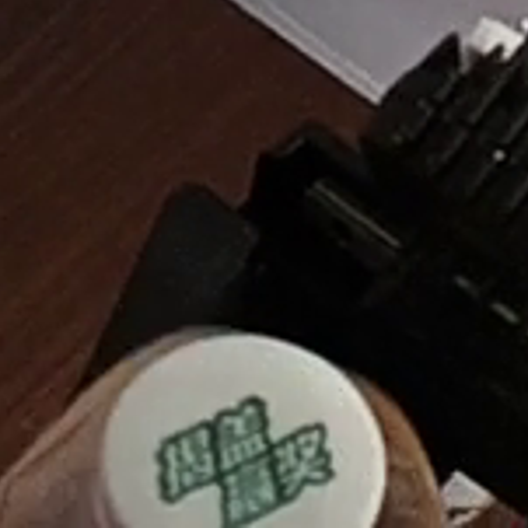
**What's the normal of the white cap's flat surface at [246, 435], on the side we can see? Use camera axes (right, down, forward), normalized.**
(0.11, -0.43, -0.89)

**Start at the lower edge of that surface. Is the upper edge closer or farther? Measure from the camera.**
Farther

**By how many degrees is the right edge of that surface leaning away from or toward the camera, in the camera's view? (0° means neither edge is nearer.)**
Away from the camera by 6°

